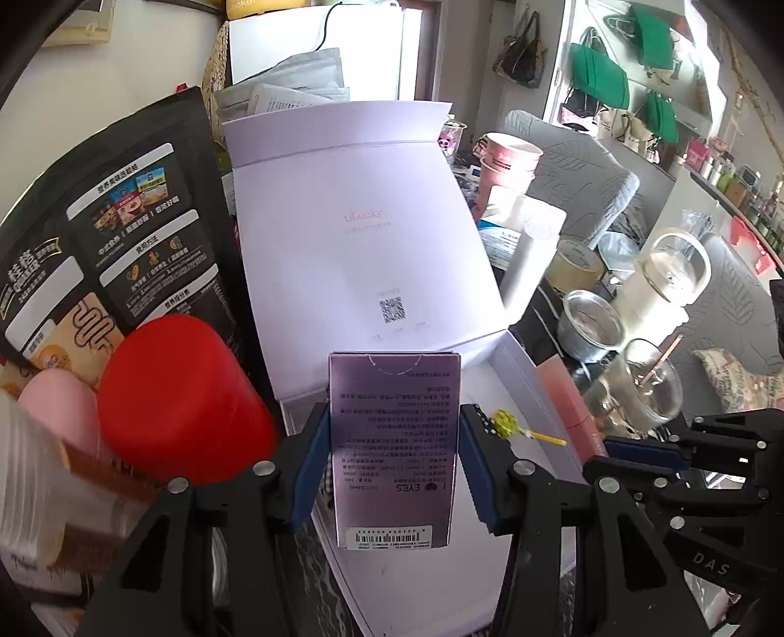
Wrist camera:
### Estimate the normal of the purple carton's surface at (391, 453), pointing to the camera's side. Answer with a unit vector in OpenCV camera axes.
(0.03, -0.10, -0.99)

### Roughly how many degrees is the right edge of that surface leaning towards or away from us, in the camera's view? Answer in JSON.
{"direction": "away", "degrees": 1}

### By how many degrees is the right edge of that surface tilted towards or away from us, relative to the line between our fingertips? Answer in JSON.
{"direction": "none", "degrees": 0}

